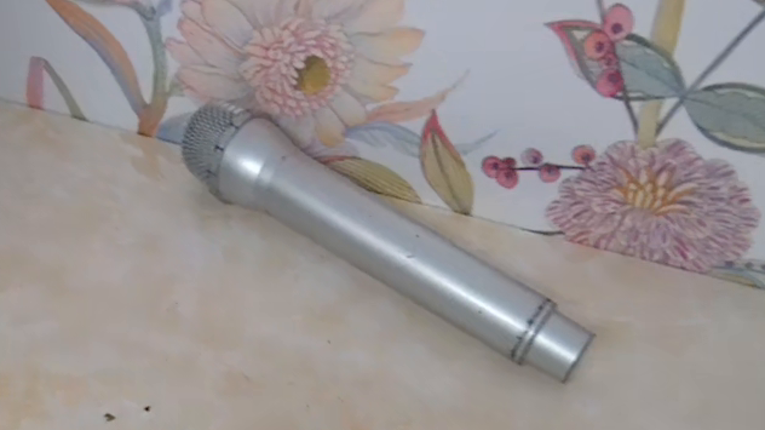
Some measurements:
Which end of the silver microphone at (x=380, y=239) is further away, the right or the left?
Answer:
left
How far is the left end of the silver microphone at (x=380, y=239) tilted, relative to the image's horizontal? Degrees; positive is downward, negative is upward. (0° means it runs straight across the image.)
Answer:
-31
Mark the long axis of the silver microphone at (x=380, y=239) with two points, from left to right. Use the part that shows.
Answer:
(x=187, y=122) and (x=579, y=361)
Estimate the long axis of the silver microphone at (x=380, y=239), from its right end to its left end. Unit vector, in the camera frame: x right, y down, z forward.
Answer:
[-0.82, -0.46, 0.32]
